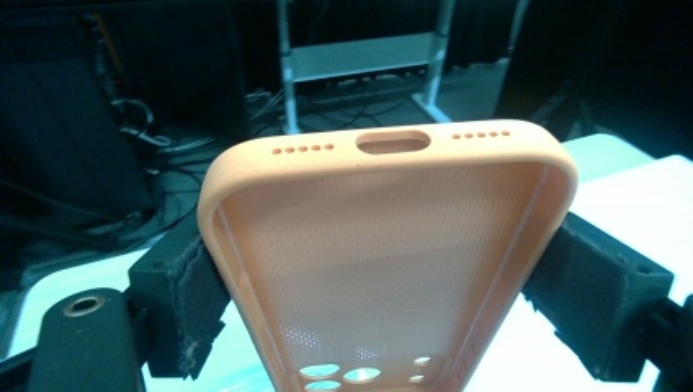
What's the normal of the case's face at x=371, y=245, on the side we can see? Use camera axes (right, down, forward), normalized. x=0.09, y=0.68, z=-0.73
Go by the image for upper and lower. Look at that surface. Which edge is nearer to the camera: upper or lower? The upper edge.
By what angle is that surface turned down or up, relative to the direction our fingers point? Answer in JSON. {"direction": "down", "degrees": 24}
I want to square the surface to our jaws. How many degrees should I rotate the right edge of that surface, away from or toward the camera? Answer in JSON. {"turn": "toward", "degrees": 5}
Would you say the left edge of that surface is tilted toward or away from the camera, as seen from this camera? Toward.
